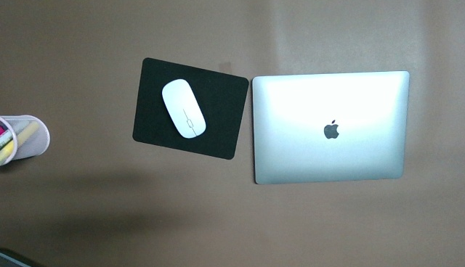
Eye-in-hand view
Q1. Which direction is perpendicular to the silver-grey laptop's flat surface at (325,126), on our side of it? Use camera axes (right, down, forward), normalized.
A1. [0.00, 0.04, -1.00]

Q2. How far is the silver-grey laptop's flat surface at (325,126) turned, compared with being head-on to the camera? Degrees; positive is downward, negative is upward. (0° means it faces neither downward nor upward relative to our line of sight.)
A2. 2

